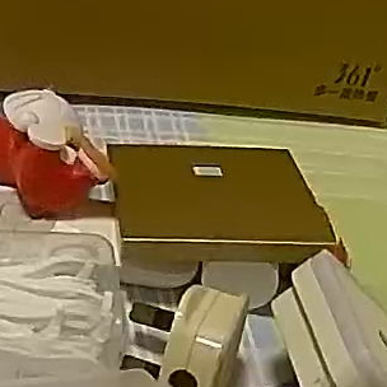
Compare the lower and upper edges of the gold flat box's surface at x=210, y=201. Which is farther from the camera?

the upper edge

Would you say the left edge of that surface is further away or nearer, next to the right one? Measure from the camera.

nearer

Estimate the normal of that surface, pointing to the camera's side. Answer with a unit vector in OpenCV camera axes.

[0.11, -0.88, -0.47]

